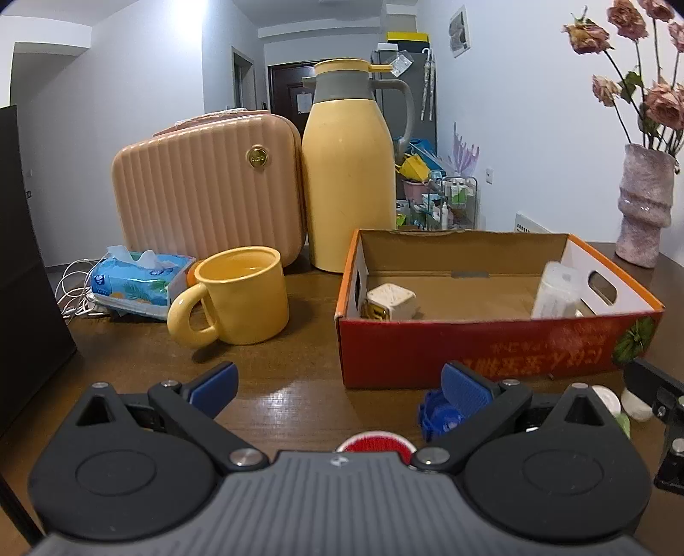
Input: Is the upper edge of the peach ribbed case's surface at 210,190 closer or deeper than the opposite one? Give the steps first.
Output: Normal (right, down, forward): x=0.03, y=0.42, z=-0.91
Result: Closer.
